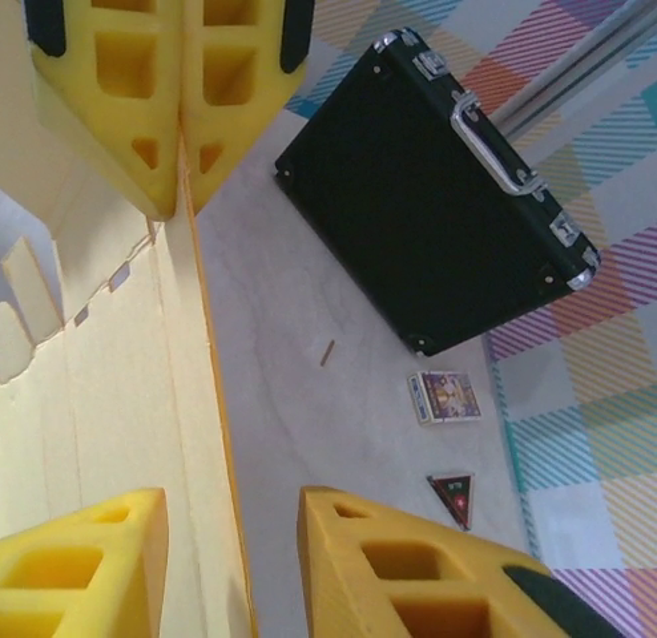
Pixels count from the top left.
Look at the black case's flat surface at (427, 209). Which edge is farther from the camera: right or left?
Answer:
left
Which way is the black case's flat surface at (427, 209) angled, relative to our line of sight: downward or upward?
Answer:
down
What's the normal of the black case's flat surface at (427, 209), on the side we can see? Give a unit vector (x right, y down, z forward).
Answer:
x=-0.55, y=0.47, z=-0.69
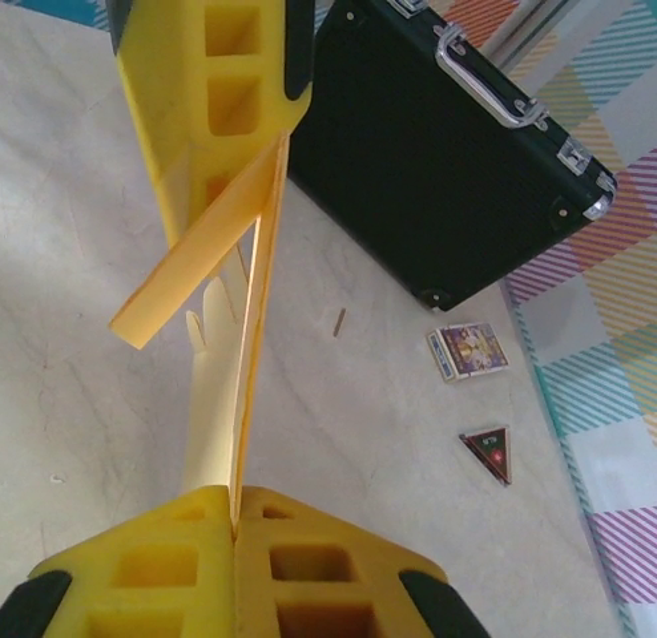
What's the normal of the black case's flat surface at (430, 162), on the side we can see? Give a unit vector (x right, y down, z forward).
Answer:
x=-0.50, y=0.58, z=-0.64
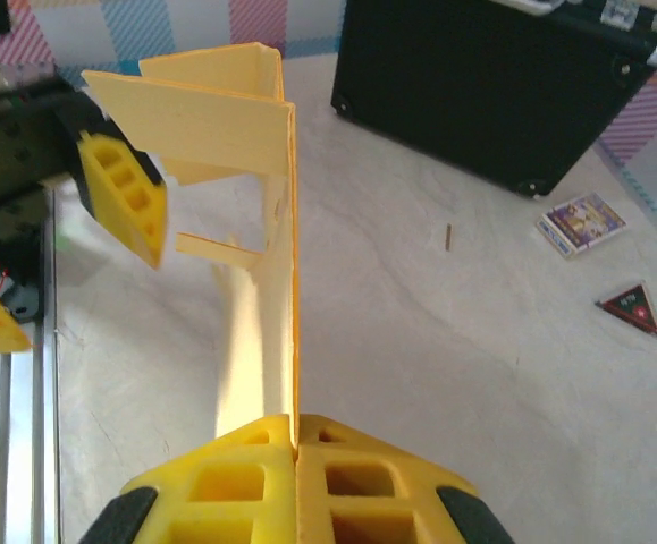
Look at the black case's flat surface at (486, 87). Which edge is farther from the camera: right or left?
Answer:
left
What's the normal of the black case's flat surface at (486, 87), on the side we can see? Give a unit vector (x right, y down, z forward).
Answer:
x=-0.46, y=0.76, z=-0.45
